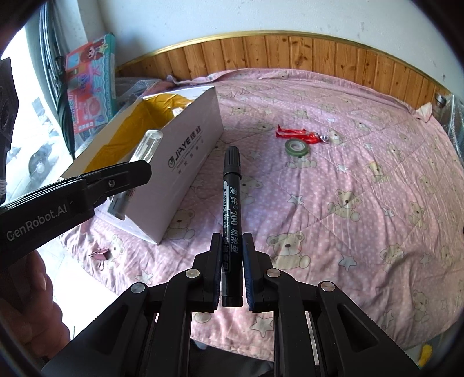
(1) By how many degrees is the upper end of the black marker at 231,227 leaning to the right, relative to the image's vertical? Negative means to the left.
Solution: 0
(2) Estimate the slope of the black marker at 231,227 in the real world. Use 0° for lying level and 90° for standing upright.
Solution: 7°
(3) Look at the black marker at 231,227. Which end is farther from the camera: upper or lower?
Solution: The upper end
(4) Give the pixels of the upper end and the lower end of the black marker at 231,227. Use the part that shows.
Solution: 231,146 and 232,307
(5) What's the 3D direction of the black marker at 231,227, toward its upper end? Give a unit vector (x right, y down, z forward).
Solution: x=-0.01, y=-0.84, z=0.54
